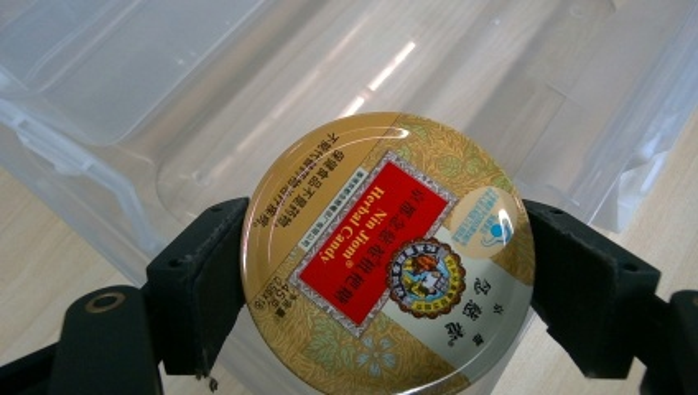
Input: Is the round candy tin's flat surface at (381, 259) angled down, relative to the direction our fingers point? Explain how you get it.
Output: Normal (right, down, forward): x=0.00, y=-0.17, z=-0.98
Fingers: x=0.00, y=-0.30, z=0.95
Result: no
